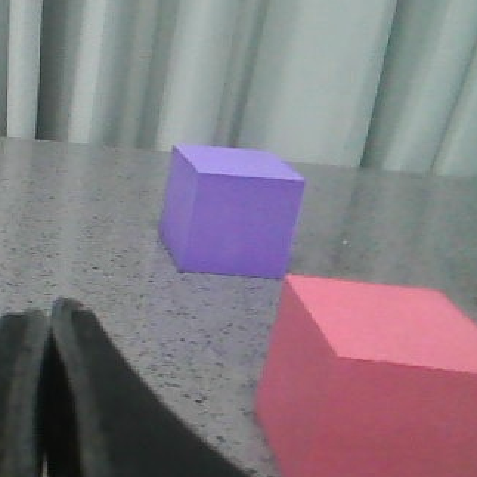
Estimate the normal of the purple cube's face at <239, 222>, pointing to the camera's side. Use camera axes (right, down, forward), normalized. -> x=0.29, y=0.39, z=-0.87
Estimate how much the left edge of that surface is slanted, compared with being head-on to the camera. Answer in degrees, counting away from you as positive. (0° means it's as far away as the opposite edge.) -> -19
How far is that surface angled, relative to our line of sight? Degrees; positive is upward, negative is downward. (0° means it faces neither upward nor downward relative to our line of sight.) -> -23
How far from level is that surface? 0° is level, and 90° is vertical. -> 90°.
